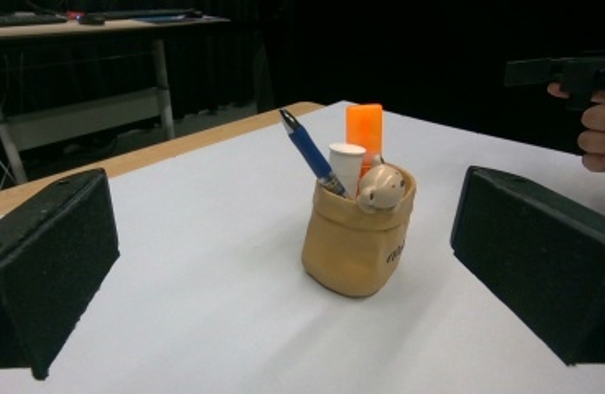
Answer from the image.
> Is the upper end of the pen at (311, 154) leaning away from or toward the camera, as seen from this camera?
Toward.
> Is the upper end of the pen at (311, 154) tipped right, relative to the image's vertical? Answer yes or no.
No.
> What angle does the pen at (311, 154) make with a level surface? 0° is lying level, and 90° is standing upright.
54 deg.
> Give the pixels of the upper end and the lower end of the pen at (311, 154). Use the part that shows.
(281, 110) and (341, 198)
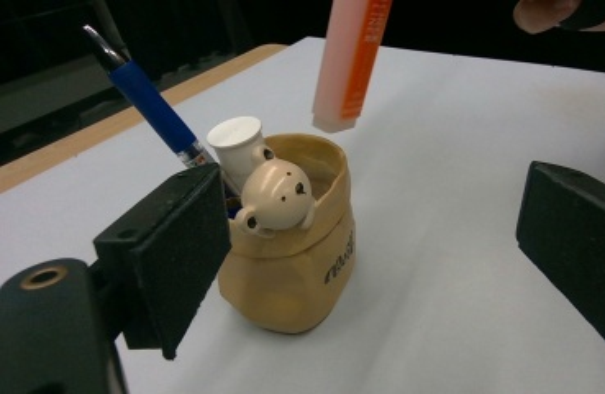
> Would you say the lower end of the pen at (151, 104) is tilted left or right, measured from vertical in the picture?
Right.
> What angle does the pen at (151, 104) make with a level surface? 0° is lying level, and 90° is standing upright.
69 deg.
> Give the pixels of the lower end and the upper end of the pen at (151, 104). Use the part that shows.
(204, 168) and (85, 25)
